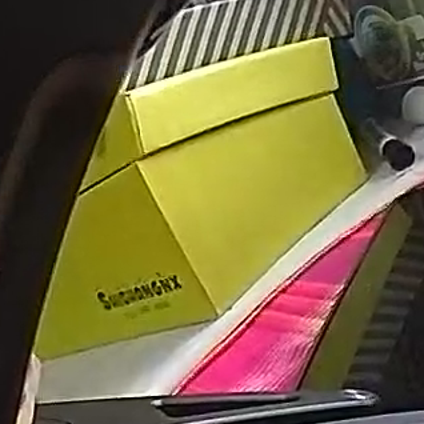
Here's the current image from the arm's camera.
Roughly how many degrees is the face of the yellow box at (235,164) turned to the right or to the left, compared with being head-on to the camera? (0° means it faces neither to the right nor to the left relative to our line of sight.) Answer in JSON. {"direction": "right", "degrees": 37}
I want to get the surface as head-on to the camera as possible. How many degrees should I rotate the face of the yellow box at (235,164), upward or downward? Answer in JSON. {"turn": "down", "degrees": 10}
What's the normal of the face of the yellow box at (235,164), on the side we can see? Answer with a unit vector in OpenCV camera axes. [0.58, -0.11, -0.81]
